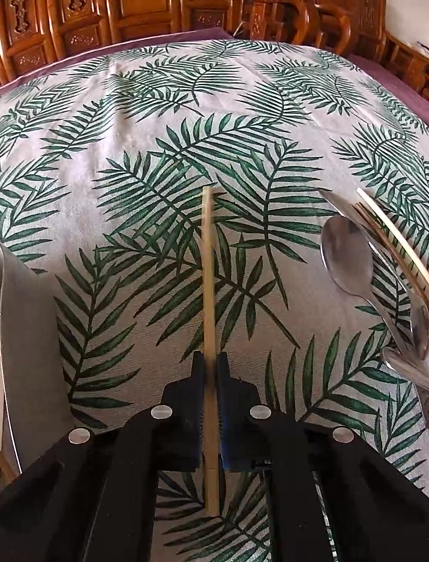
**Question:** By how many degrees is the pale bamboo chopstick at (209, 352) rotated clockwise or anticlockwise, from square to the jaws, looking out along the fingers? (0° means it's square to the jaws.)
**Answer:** Anticlockwise by 2°

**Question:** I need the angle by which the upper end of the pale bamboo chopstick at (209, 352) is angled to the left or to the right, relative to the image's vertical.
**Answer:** To the left by 1°

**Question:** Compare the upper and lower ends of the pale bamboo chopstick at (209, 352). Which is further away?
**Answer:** The upper end

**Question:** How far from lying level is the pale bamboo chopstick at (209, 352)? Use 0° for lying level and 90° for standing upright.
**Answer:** 0°

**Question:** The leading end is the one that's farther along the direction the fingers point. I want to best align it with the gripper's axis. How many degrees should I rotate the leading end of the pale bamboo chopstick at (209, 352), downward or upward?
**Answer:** Turn it downward by 54°

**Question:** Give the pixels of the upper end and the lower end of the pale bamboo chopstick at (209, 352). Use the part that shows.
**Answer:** (206, 186) and (213, 516)

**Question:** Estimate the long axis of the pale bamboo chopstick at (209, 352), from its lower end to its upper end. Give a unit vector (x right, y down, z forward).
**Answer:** [-0.03, -0.91, 0.40]

